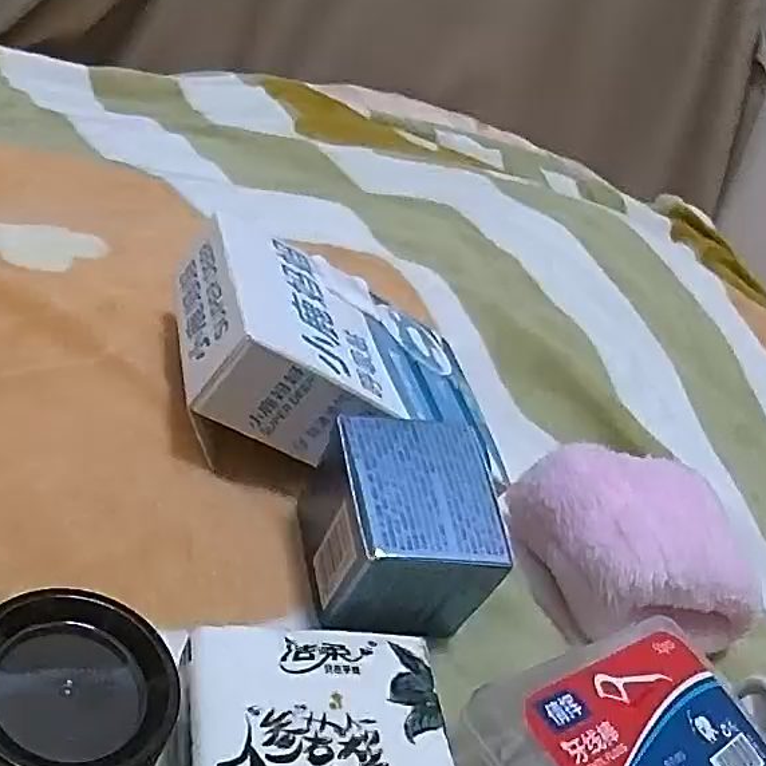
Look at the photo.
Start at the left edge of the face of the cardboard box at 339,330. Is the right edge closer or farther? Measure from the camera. farther
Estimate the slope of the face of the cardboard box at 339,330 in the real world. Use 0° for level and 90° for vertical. 16°
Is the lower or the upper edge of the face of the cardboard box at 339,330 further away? upper
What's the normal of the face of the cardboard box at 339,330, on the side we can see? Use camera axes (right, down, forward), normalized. (0.63, -0.67, -0.39)
